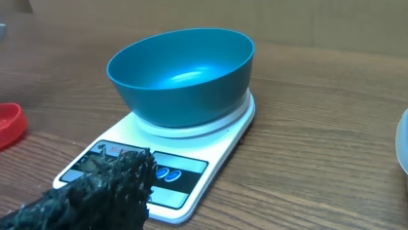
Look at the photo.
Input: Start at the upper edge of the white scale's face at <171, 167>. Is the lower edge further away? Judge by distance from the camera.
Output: no
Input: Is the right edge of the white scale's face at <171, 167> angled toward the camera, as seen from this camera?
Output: yes
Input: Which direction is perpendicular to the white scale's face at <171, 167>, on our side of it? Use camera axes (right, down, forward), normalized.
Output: x=-0.20, y=-0.75, z=-0.63
